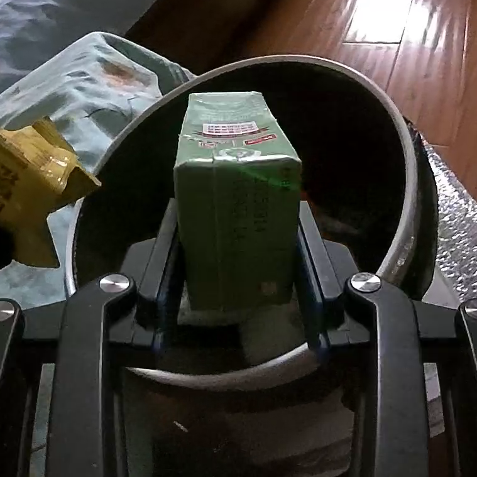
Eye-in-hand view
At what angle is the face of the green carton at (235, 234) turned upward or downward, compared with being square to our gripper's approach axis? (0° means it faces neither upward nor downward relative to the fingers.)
Up by 4 degrees

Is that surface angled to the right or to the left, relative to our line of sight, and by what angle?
Right by 3 degrees

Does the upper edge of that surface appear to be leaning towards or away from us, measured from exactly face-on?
Towards

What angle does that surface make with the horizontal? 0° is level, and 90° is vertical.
63 degrees

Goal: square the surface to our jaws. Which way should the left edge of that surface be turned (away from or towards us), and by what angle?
Turn it away from us by 3 degrees

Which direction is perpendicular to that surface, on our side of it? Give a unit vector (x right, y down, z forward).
(0.06, 0.50, -0.86)

